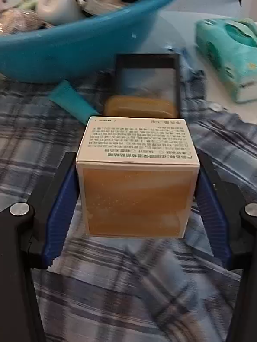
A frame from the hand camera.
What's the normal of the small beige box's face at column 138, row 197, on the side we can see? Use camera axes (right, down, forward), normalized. x=-0.04, y=0.62, z=-0.79
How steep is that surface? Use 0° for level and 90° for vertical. 69 deg
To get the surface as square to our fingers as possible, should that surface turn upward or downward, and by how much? Turn it 6 deg upward
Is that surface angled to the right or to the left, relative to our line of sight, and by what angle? 1 deg to the left
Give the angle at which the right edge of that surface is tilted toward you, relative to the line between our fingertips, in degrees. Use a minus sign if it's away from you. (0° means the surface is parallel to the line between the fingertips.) 2
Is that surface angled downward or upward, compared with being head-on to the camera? Downward
